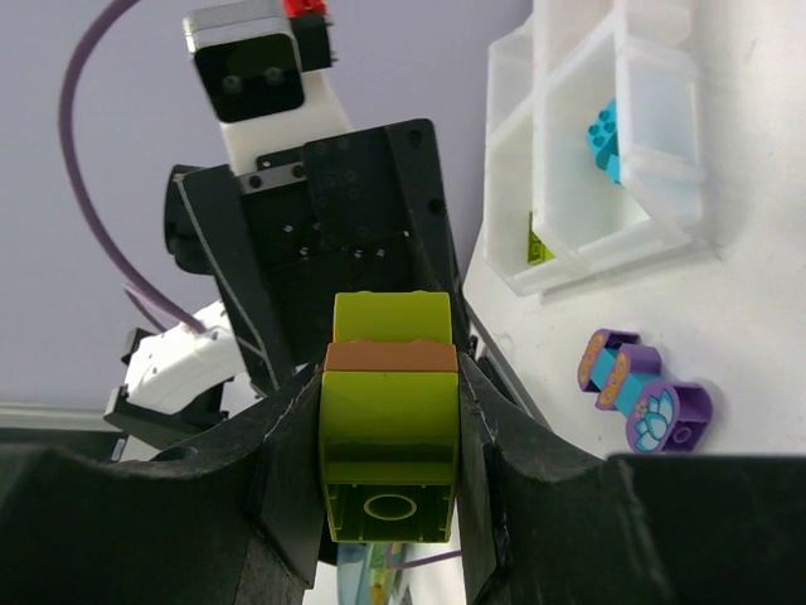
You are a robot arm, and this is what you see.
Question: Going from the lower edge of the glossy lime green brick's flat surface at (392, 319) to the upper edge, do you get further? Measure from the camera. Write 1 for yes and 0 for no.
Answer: 1

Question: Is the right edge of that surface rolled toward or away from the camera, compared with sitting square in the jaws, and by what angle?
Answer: 2 degrees away.

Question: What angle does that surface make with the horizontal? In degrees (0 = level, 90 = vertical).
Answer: 74 degrees.

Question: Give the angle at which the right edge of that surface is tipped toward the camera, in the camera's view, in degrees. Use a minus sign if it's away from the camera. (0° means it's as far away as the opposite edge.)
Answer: 0

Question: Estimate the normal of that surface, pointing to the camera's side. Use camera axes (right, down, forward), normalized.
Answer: x=0.01, y=-0.39, z=-0.92

